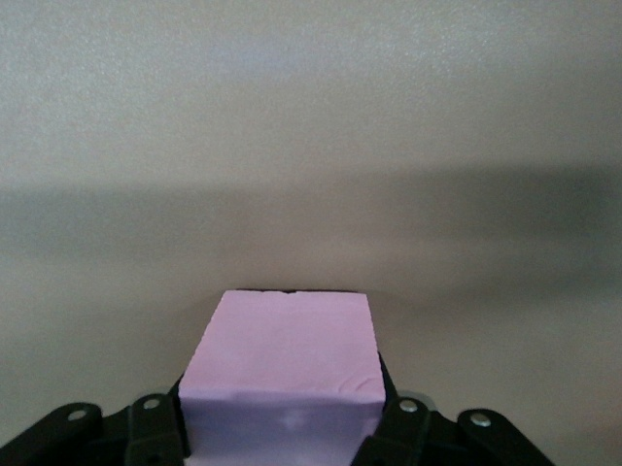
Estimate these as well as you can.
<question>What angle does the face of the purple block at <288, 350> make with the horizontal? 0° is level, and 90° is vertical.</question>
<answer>81°</answer>
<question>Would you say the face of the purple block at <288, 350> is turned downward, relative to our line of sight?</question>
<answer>nope</answer>
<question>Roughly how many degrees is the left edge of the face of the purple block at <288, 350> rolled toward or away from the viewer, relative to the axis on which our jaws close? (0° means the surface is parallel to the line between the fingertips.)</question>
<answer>toward the viewer by 3°</answer>
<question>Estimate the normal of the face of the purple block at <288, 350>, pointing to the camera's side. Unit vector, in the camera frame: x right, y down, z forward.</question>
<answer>x=0.03, y=-0.92, z=-0.40</answer>
